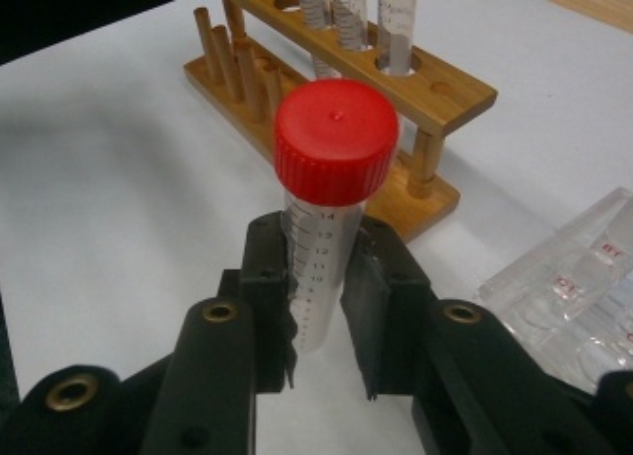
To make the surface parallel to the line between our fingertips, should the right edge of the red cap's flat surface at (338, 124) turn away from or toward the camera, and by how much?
Turn it away from the camera by 3°.
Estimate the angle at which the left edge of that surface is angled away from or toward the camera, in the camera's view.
Toward the camera by 5°.
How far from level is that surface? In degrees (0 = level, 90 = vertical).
7°.
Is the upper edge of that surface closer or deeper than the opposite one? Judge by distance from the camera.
Deeper.
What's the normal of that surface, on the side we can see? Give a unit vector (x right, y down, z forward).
(0.03, -0.50, -0.87)
